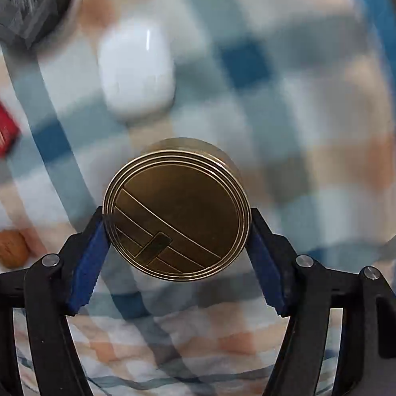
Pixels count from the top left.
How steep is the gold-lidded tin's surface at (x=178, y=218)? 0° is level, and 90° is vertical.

3 degrees.

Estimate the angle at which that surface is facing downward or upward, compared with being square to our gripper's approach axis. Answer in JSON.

{"direction": "up", "degrees": 5}

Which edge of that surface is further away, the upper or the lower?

Lower.

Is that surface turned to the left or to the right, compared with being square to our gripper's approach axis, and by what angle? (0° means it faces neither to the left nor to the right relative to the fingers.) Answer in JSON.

{"direction": "left", "degrees": 6}

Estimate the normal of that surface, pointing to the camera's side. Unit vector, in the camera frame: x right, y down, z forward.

x=-0.03, y=0.37, z=-0.93

